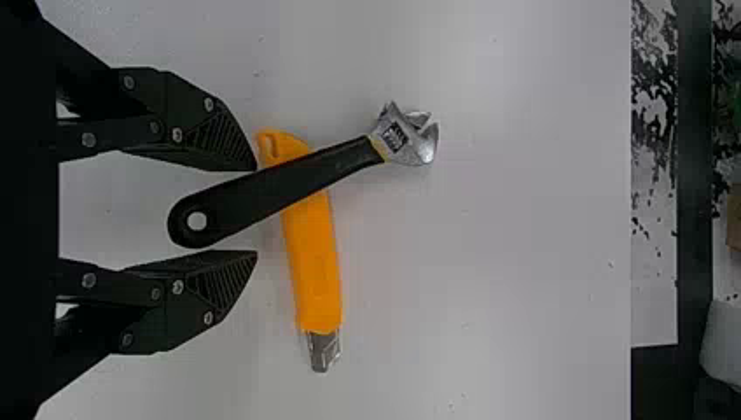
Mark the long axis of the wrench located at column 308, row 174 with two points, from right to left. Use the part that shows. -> column 436, row 121 and column 169, row 232
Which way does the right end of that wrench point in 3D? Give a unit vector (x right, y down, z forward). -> x=0.72, y=-0.39, z=0.58
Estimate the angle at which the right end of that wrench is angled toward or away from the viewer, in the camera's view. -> away by 34°
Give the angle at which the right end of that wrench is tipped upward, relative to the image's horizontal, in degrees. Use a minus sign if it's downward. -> 23
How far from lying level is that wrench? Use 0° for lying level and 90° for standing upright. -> 11°
